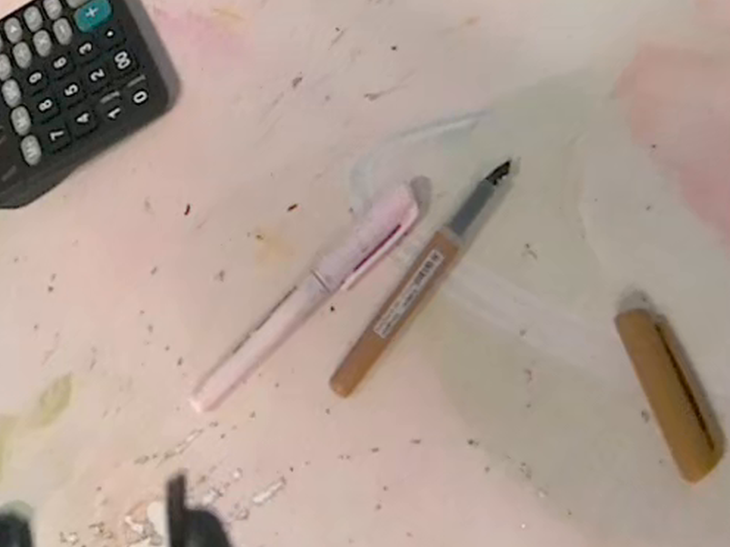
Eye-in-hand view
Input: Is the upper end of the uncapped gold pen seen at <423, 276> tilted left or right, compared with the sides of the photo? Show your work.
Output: Ends: upper <512, 158>; lower <335, 394>
Result: Right.
